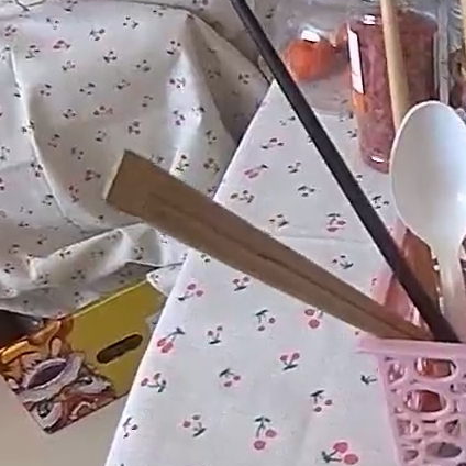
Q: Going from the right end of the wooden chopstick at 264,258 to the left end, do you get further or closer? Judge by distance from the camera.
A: Closer.
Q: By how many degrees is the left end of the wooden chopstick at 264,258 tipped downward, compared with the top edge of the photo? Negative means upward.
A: -29
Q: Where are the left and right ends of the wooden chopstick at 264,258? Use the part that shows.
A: 112,171 and 420,343
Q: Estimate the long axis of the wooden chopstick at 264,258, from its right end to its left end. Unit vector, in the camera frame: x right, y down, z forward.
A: x=-0.64, y=-0.36, z=-0.68
